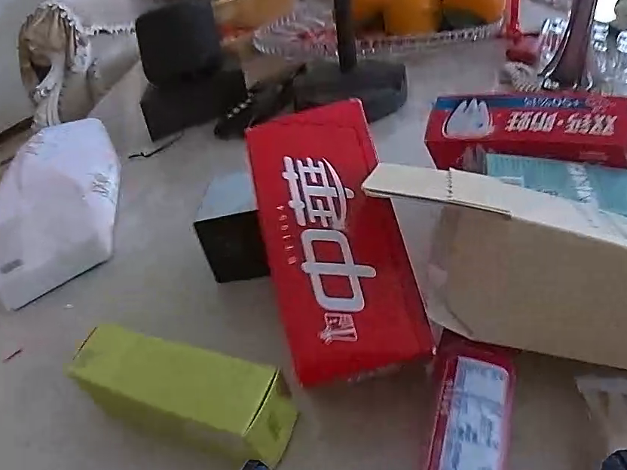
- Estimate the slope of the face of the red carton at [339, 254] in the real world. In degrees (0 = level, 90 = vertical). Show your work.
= Normal (right, down, forward): x=-0.10, y=-0.32, z=-0.94
Up: x=-0.18, y=-0.79, z=-0.59
Result: 34 degrees
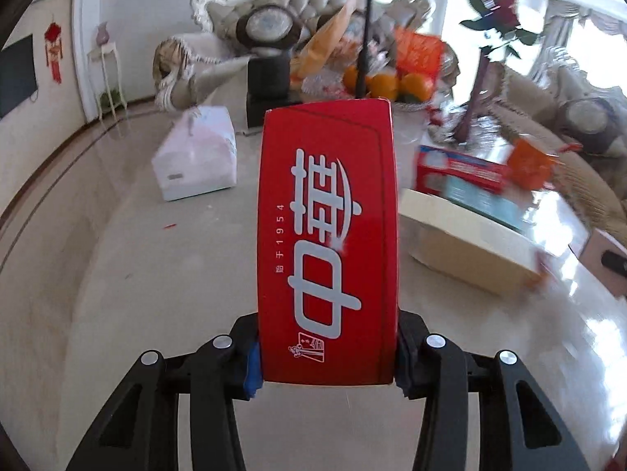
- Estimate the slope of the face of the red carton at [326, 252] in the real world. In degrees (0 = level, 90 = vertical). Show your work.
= Normal (right, down, forward): x=-0.14, y=-0.05, z=-0.99
Up: x=0.03, y=-0.68, z=-0.73
Result: 41 degrees
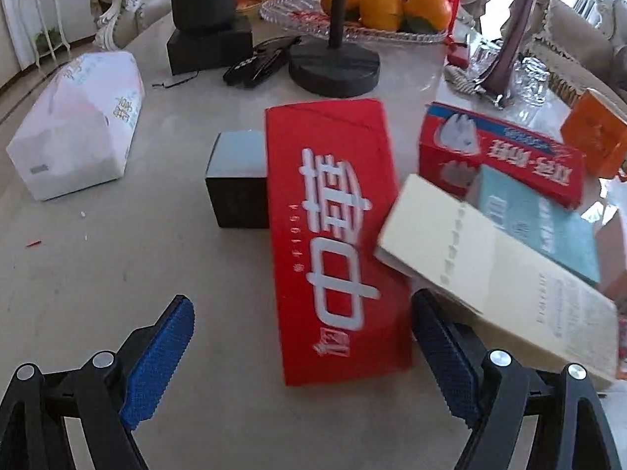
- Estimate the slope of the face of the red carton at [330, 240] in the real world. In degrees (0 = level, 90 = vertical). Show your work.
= Normal (right, down, forward): x=0.08, y=-0.11, z=-0.99
Up: x=0.05, y=-0.59, z=-0.81
Result: 30 degrees
